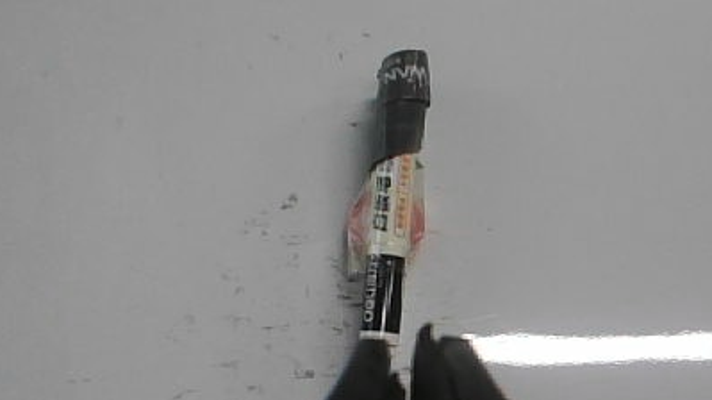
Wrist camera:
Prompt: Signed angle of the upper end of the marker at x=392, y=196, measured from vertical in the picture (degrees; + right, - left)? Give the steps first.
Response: Ends: upper x=406, y=49; lower x=378, y=344
Result: 6

